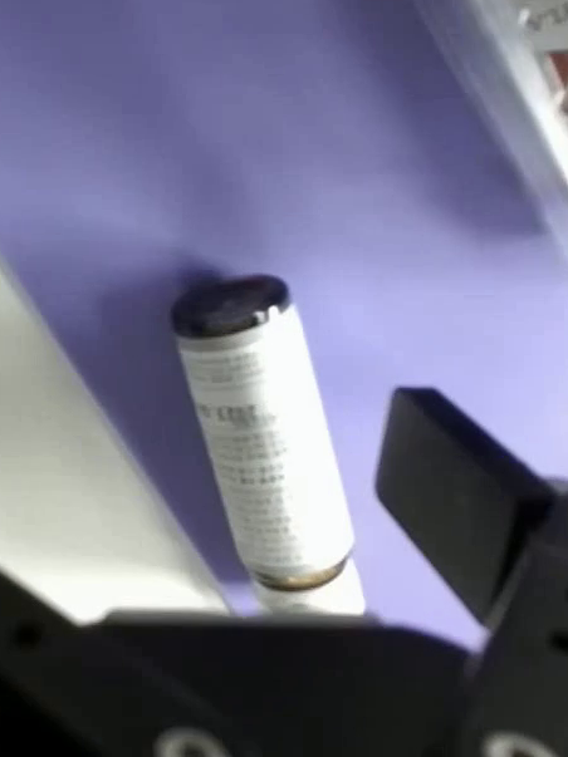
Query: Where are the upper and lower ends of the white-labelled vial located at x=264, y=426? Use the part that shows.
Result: x=229, y=271 and x=302, y=591
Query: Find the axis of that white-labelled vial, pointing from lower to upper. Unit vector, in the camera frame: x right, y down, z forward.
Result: [-0.18, -0.90, -0.39]
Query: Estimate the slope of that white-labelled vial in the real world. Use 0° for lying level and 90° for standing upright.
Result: 1°
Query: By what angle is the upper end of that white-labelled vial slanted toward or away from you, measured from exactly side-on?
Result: 27° toward
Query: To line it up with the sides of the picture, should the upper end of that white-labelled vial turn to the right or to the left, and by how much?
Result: Turn it 13° right
